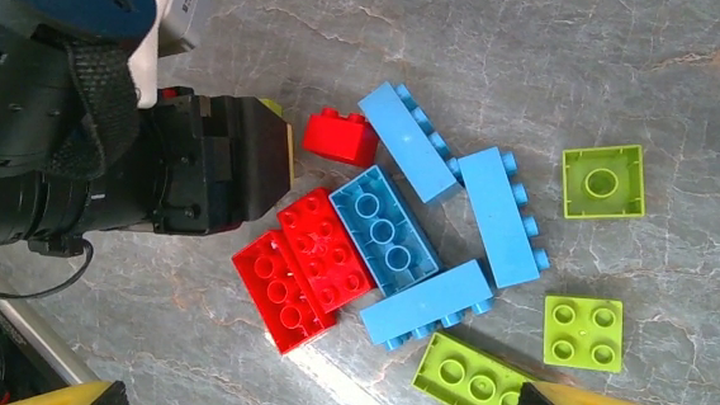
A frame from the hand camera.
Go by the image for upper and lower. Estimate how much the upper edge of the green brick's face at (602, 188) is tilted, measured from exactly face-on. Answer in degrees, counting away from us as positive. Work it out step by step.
Normal (right, down, forward): (-0.33, -0.04, -0.94)
Result: 4
